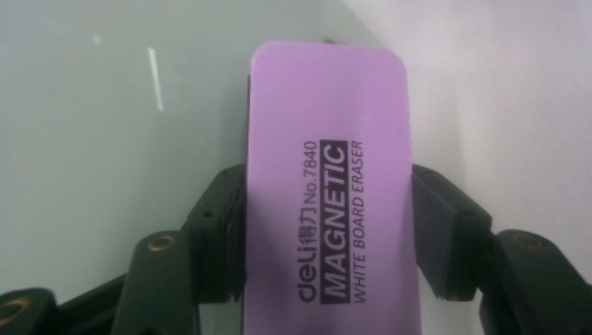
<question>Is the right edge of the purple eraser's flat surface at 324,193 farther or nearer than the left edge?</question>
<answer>farther</answer>
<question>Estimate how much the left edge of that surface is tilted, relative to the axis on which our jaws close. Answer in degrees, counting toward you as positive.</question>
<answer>6</answer>
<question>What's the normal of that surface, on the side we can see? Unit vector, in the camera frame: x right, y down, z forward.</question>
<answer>(0.11, -0.13, -0.99)</answer>
